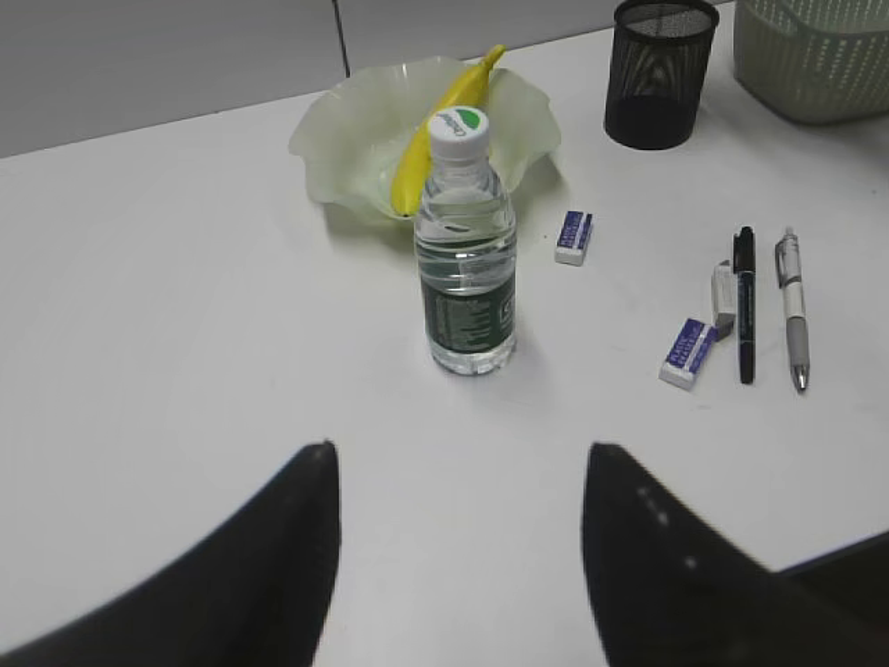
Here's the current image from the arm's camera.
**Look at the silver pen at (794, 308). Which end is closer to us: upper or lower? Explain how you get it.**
Ends: lower (803, 391); upper (785, 227)
Axis, upper to lower (right, down, forward): x=-0.25, y=0.74, z=-0.62
Result: Lower

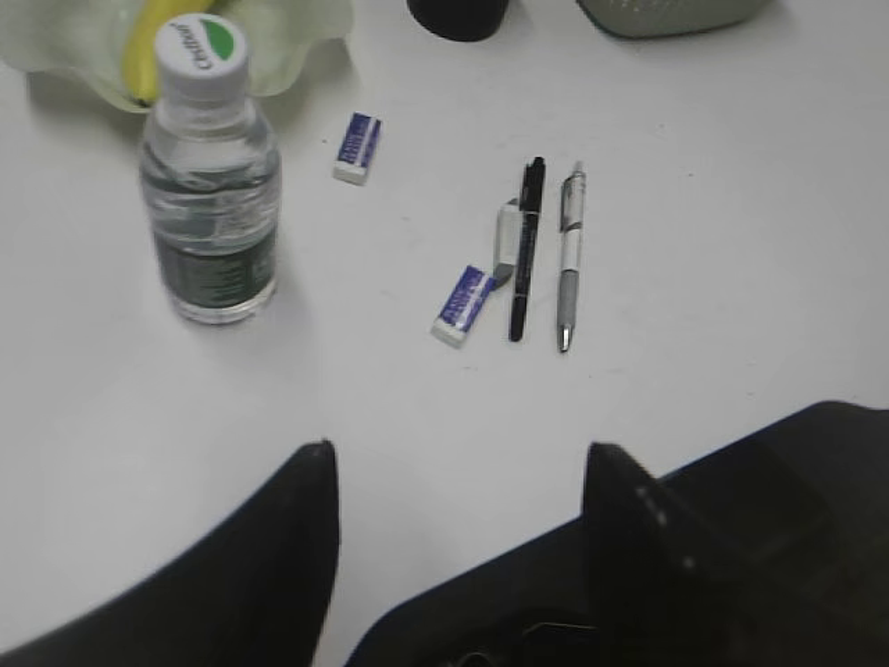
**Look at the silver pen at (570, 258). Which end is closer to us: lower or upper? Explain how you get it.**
Ends: lower (565, 352); upper (576, 161)
Axis, upper to lower (right, down, forward): x=-0.13, y=0.89, z=-0.43
Result: Lower

